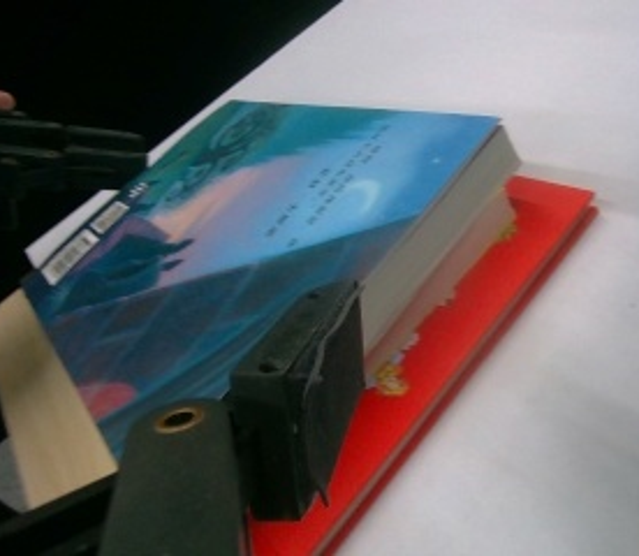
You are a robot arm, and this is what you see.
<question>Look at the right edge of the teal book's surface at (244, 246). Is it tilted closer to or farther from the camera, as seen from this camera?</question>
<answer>closer</answer>
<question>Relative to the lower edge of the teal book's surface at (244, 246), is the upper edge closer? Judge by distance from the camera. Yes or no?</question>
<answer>no</answer>
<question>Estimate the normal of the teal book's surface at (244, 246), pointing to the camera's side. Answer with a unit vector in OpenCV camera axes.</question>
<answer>x=-0.57, y=-0.59, z=-0.57</answer>
